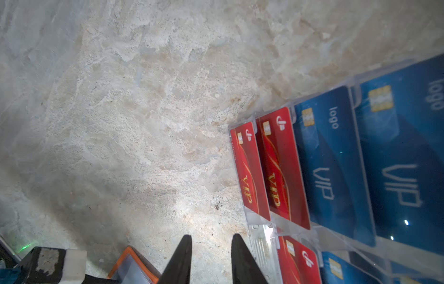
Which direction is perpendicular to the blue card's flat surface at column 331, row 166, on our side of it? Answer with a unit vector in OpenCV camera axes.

x=-0.91, y=0.15, z=-0.39

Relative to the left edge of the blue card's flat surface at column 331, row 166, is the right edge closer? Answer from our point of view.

Yes.

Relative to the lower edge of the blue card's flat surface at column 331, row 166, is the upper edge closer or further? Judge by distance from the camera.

Closer.

